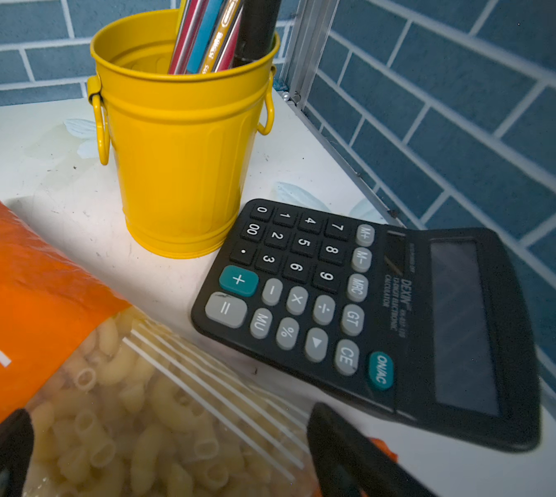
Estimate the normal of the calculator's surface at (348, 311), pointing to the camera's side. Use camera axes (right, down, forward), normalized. [0.17, -0.68, -0.71]
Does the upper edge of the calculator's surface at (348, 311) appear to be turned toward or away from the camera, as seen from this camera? away
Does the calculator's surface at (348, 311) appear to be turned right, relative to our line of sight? yes
